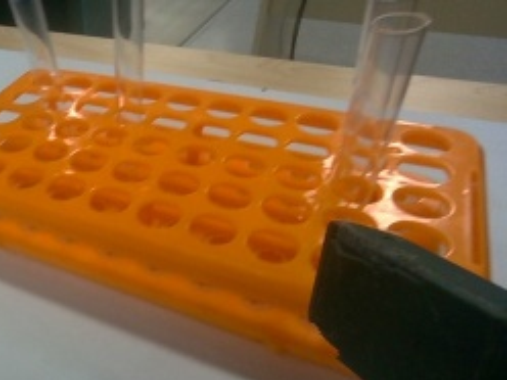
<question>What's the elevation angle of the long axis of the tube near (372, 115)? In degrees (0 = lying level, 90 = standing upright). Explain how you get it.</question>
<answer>Ends: lower (344, 204); upper (404, 13)
Axis, upper to lower (right, down, forward): (-0.06, 0.75, 0.66)
Up: (0.15, -0.78, -0.61)
Result: 84 degrees</answer>
